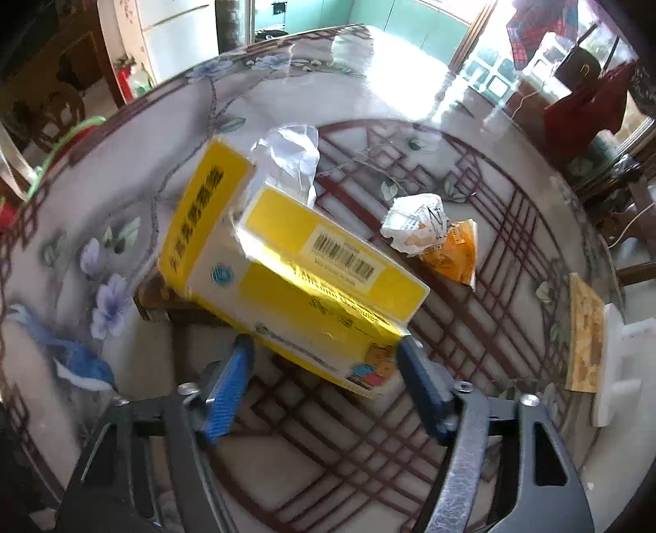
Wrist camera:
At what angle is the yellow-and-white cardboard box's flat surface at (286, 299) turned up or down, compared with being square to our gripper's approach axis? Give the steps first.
Normal (right, down, forward): (0.02, 0.29, -0.96)
Fingers: (-0.02, -0.25, 0.97)
Result: 3 degrees down.
